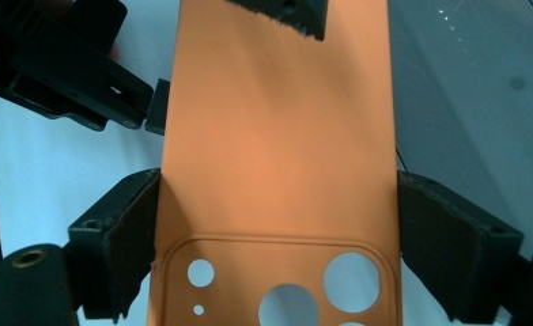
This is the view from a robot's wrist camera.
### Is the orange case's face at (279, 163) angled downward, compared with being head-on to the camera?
no

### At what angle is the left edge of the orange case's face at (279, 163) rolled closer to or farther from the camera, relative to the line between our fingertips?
2° farther

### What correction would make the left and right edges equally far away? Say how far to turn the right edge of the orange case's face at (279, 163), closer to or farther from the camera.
turn it 5° closer to the camera

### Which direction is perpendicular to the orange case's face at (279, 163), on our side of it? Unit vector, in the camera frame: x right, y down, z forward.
x=0.04, y=-0.19, z=-0.98

